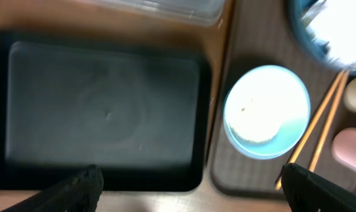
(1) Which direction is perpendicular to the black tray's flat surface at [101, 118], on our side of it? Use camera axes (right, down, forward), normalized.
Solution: x=0.09, y=0.07, z=-0.99
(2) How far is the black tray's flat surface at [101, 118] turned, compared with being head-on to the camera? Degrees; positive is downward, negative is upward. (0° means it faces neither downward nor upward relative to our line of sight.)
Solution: 8
